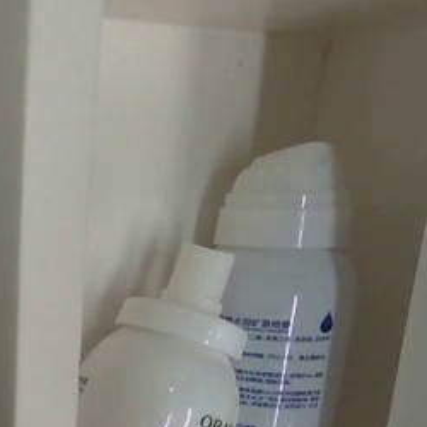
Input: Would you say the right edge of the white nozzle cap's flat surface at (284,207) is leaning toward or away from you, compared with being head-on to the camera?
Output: toward
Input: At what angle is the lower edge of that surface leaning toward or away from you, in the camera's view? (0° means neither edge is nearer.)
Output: 1° away
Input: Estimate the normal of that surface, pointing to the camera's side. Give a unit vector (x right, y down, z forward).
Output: (-0.60, 0.03, -0.80)
